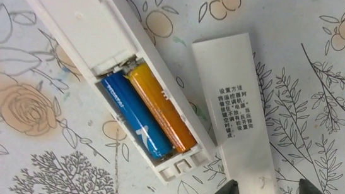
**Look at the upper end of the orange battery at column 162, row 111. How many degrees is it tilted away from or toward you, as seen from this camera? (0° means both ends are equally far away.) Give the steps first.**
Ends: upper column 133, row 68; lower column 188, row 150
Axis, lower to upper (right, down, forward): x=-0.52, y=-0.85, z=-0.03
Result: 3° toward me

